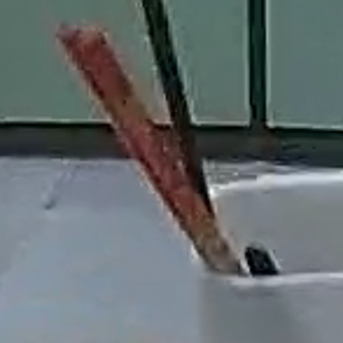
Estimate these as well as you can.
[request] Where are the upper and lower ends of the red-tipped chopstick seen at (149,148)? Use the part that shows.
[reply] (69,21) and (231,275)
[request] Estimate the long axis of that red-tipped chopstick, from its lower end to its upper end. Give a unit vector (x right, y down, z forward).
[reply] x=-0.41, y=-0.64, z=-0.65
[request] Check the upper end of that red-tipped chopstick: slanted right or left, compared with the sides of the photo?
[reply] Left
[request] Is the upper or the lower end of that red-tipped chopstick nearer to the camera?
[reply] Upper
